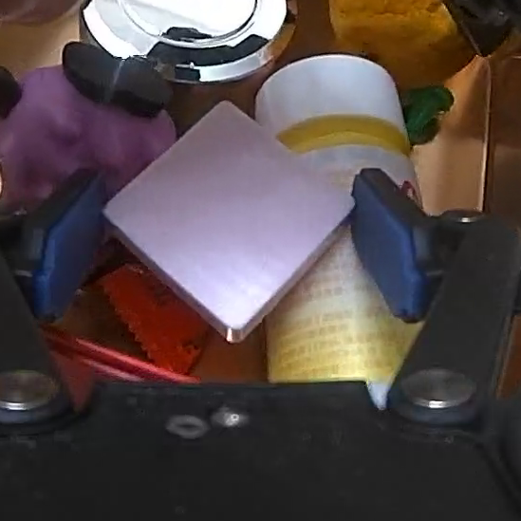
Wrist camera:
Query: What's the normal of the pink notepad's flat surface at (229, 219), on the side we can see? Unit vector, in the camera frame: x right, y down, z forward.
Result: (0.09, -0.32, -0.94)
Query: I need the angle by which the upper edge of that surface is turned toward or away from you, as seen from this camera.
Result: 22° away
